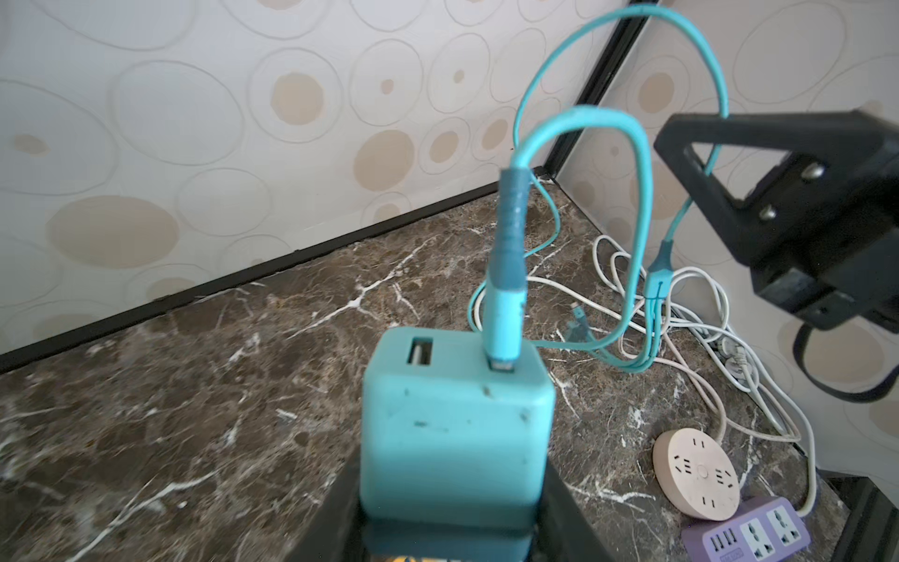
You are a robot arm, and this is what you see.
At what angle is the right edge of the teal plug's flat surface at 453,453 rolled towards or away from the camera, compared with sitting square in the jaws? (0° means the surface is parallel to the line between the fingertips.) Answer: towards by 3 degrees
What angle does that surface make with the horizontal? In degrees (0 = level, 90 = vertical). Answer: 46 degrees
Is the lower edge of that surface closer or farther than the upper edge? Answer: farther
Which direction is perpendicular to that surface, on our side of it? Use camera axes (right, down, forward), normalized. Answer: x=-0.02, y=0.22, z=-0.97
